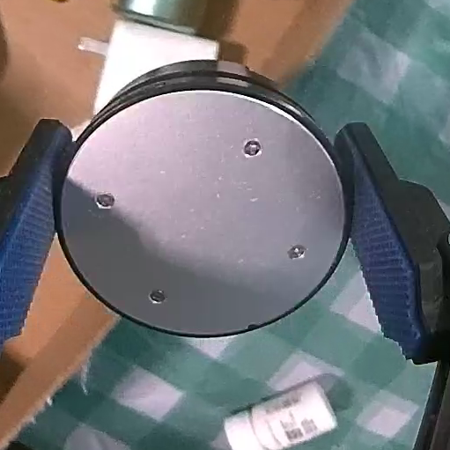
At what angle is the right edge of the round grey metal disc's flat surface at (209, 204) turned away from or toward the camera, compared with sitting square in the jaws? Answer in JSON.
{"direction": "toward", "degrees": 1}
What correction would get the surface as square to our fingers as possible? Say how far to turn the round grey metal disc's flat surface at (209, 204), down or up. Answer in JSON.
{"turn": "down", "degrees": 15}
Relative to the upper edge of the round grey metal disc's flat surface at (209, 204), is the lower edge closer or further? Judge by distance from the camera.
further
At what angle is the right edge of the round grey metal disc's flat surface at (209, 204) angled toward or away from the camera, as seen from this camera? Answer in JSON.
{"direction": "none", "degrees": 0}
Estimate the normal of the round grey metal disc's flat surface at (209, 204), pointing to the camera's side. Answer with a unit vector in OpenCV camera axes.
[0.03, 0.41, -0.91]
